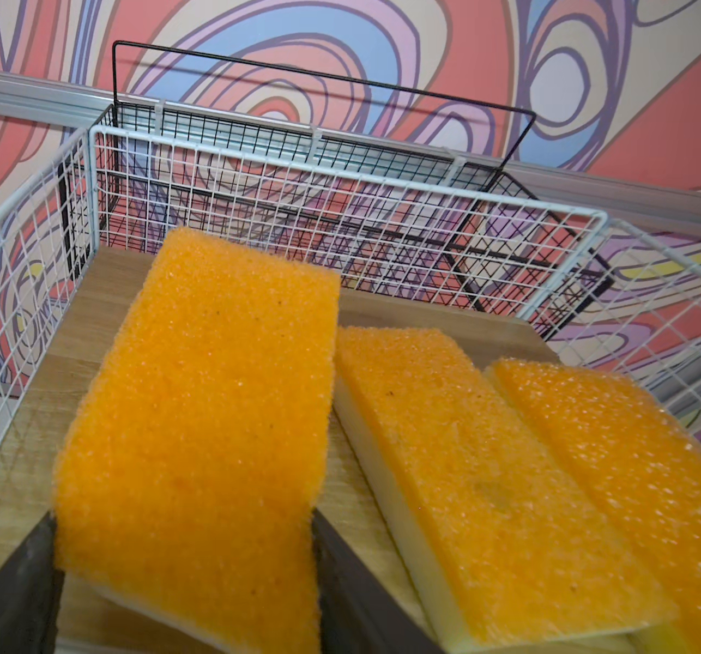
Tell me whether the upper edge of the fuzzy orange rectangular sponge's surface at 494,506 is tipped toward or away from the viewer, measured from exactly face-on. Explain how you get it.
Normal (right, down, forward): (0.39, -0.73, -0.56)
Result: away
